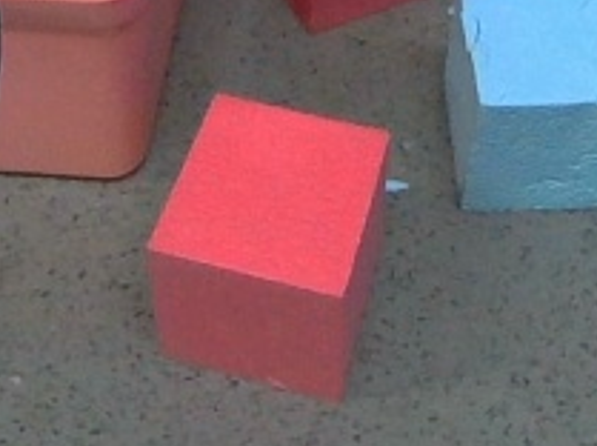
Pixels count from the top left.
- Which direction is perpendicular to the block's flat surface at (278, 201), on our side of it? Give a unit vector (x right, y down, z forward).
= x=0.01, y=-0.56, z=-0.83
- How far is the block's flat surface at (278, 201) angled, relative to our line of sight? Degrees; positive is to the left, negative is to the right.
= 0
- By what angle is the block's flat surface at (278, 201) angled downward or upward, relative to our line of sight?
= upward by 35 degrees
